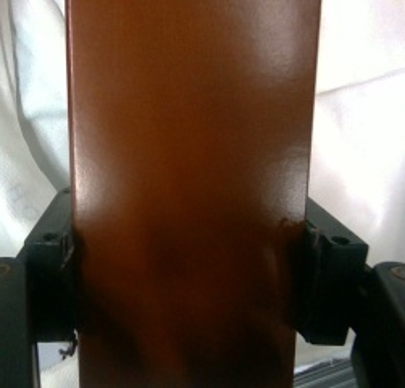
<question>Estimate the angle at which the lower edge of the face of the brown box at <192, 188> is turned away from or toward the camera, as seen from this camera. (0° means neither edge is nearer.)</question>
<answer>6° away.</answer>
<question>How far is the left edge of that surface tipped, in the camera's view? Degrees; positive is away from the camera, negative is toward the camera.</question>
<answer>-8</answer>
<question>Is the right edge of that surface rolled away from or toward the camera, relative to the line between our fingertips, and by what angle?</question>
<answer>1° toward.</answer>
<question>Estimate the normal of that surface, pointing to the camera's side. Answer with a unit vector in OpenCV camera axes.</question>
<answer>[0.16, 0.13, -0.98]</answer>
